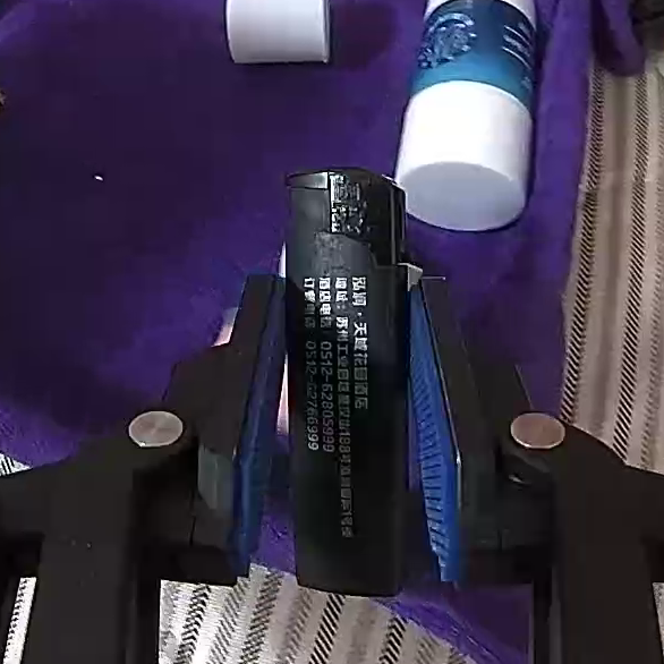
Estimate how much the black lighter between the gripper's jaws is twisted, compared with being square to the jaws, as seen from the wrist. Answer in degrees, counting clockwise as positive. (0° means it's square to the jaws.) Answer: -5
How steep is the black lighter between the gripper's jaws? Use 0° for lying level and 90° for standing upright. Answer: 14°
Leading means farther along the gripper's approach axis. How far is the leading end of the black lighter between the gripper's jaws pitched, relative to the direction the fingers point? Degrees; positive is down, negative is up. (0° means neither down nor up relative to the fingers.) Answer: -53
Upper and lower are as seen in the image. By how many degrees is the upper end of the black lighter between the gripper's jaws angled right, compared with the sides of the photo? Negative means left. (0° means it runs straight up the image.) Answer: -4
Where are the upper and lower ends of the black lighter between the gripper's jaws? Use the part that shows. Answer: (334, 170) and (361, 595)
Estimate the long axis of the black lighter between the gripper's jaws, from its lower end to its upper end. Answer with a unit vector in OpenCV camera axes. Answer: [-0.06, -0.99, 0.09]
